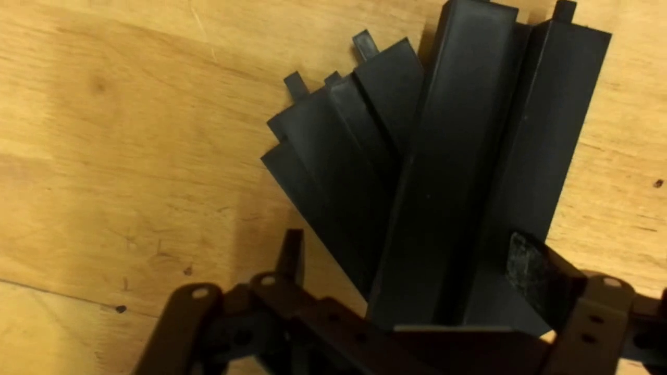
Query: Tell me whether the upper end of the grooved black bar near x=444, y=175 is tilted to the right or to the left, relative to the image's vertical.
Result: right
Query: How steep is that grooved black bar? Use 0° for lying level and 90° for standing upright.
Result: 1°
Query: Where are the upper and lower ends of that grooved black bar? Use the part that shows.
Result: x=493, y=2 and x=399, y=333
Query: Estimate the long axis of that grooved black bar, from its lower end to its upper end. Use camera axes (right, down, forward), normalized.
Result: [0.22, -0.96, -0.20]
